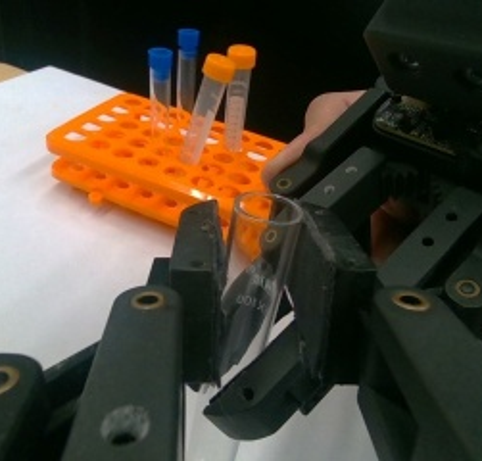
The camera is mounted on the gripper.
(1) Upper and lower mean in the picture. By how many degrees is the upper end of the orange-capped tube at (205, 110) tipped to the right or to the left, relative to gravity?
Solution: right by 8°
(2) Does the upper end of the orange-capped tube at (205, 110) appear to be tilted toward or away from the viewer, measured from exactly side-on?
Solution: toward
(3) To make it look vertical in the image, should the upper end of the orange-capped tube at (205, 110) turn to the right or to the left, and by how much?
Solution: turn it left by 18°
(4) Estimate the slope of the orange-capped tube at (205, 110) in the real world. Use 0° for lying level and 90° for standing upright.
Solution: 81°
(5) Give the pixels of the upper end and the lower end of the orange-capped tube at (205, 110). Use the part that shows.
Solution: (222, 55) and (188, 162)
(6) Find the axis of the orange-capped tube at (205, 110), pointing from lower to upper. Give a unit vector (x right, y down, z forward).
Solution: x=0.34, y=-0.70, z=-0.63
